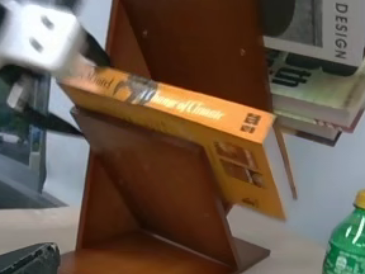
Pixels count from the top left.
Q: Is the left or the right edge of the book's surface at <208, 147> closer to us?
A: right
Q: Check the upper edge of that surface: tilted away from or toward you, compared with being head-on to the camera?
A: toward
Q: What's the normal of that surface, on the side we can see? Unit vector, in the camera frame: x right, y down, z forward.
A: [-0.43, 0.79, -0.43]
